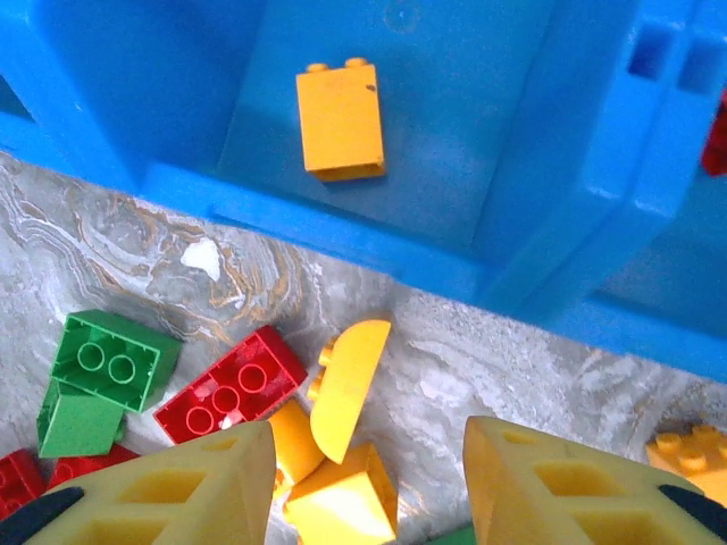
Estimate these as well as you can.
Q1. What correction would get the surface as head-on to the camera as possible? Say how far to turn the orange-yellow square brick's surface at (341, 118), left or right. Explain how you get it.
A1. Normal (right, down, forward): x=-0.08, y=0.04, z=-1.00
Result: Turn it 8 degrees right.

